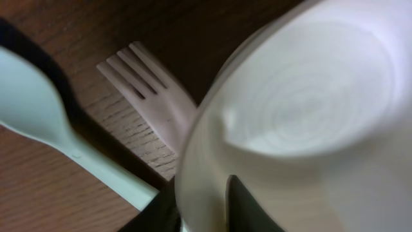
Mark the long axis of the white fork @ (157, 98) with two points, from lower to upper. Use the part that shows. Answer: (192, 141) and (117, 50)
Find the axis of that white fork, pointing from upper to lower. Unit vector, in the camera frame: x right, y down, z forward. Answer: x=0.54, y=0.74, z=0.41
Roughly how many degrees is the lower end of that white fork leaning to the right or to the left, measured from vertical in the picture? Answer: to the right by 39°
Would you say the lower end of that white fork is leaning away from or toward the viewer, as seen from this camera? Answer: away from the viewer
